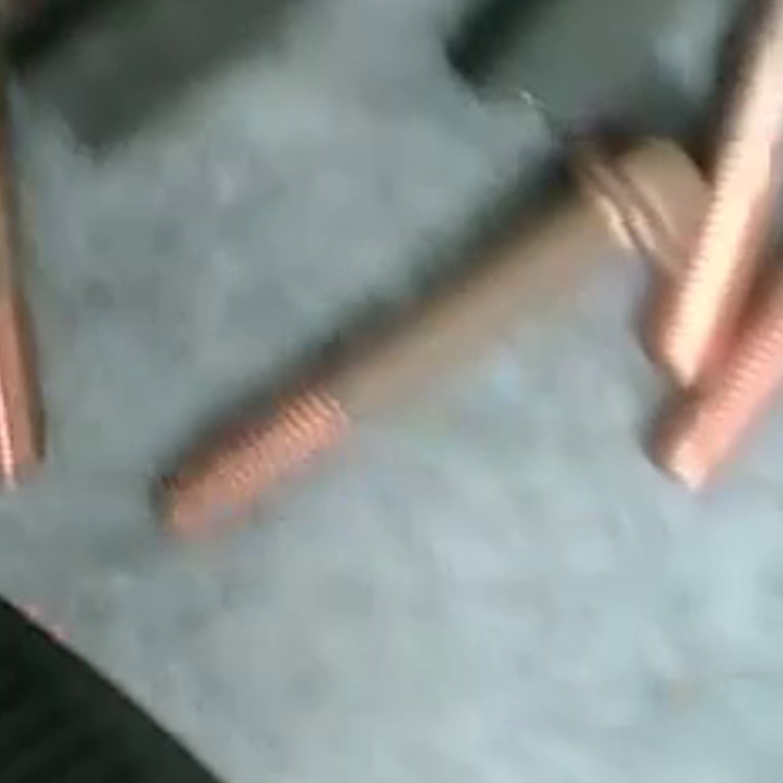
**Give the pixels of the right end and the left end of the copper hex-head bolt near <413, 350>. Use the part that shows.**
<692, 161> and <163, 518>

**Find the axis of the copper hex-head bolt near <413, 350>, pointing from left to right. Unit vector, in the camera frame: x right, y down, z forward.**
(0.81, -0.58, -0.08)

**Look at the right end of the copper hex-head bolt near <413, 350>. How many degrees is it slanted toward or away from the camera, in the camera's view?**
3 deg toward

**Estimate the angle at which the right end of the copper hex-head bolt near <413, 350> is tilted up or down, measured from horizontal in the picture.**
34 deg up

